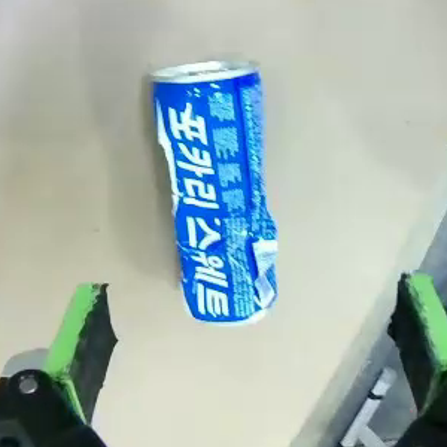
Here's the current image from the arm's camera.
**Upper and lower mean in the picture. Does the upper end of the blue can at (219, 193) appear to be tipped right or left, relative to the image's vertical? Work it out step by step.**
Ends: upper (201, 62); lower (238, 323)
Result: left

